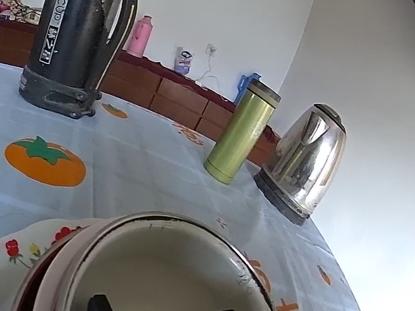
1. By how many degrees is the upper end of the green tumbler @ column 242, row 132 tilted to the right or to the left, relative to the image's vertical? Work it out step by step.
Ends: upper column 266, row 85; lower column 215, row 178
Result: 29° right
